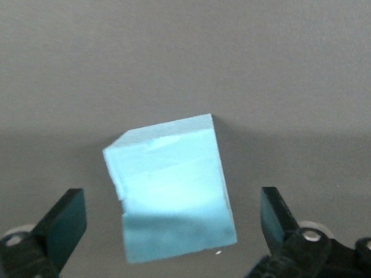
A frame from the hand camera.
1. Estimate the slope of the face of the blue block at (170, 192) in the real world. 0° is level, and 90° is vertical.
5°.
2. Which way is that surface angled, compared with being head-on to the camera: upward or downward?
Downward.
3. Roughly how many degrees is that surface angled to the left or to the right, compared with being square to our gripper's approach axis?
1° to the right.
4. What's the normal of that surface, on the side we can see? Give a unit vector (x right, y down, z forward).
[-0.02, 0.13, -0.99]
